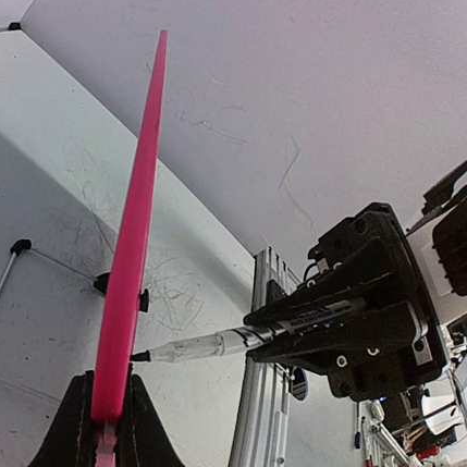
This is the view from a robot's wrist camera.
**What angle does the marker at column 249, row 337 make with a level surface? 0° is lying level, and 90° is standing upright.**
34 deg

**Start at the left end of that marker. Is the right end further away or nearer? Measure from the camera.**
further away

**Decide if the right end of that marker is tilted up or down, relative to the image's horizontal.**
up

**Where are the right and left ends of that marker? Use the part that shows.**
column 364, row 301 and column 131, row 361

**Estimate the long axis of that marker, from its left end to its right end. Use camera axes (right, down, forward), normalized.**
(0.88, -0.12, 0.46)

